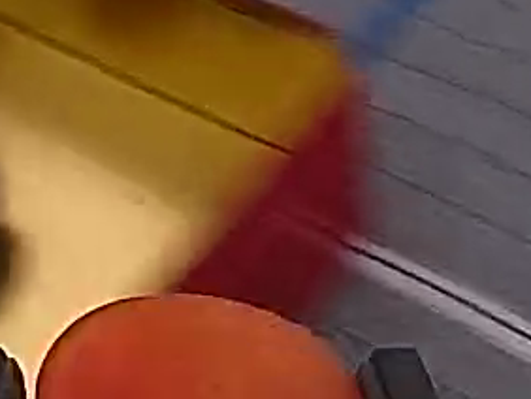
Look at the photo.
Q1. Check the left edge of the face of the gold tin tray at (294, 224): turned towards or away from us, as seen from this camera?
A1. towards

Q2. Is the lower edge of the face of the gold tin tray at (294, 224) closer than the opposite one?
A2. no

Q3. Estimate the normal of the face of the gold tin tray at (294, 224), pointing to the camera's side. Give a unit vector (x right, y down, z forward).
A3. [0.82, 0.37, -0.44]

